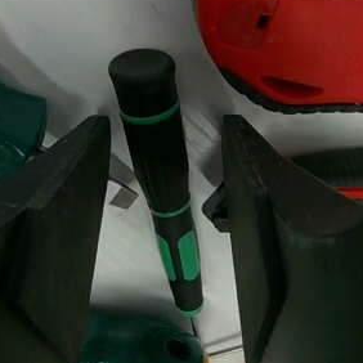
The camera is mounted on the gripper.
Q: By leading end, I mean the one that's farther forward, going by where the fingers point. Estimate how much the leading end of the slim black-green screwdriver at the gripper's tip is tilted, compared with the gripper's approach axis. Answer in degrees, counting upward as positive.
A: 67
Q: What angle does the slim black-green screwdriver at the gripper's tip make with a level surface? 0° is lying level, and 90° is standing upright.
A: 2°.
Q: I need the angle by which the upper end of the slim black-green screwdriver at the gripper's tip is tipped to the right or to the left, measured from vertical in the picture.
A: 11° left.
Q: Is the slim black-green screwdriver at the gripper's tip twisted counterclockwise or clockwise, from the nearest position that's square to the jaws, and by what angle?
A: 8° CCW.
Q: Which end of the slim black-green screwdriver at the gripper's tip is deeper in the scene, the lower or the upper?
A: Lower.
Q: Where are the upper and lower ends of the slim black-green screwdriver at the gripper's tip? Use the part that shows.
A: [137, 48] and [193, 322]
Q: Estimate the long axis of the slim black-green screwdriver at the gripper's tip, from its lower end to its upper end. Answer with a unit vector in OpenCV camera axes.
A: x=-0.14, y=-0.75, z=-0.64
